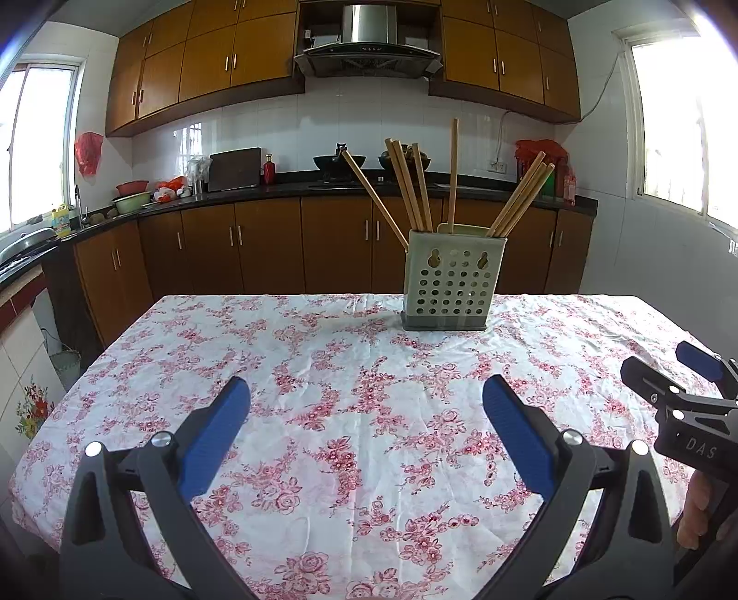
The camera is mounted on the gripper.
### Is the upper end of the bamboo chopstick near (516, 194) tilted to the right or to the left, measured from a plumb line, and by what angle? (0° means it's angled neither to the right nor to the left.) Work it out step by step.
Ends: upper (543, 151); lower (487, 237)
Axis, lower to upper (right, down, forward): x=0.35, y=-0.67, z=-0.66
Up: x=0.03, y=-0.90, z=-0.43
Result: 26° right

